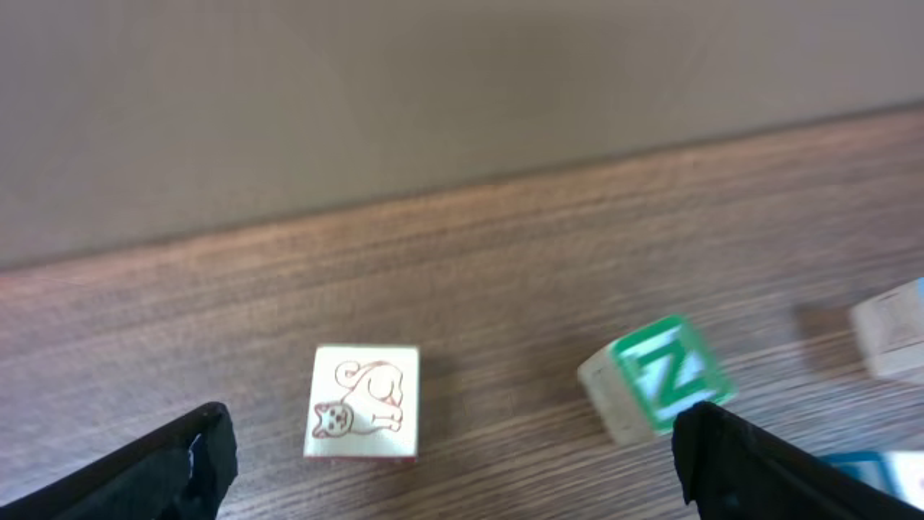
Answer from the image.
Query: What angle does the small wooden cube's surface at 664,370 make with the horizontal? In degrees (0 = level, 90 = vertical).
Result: 5 deg.
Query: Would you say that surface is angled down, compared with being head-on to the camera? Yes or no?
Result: No.
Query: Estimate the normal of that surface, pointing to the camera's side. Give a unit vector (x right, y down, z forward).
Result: x=-0.01, y=-0.43, z=-0.90
